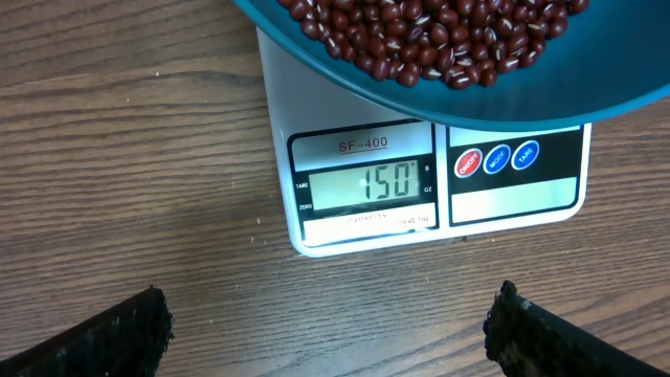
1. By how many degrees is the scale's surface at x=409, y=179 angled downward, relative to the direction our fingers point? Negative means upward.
-12
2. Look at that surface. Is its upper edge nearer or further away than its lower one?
nearer
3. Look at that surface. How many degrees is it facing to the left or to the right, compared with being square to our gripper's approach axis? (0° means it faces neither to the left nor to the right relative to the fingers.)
right by 4 deg
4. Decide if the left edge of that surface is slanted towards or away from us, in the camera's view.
towards
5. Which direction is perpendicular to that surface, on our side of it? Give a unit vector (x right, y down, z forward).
[0.07, 0.23, -0.97]
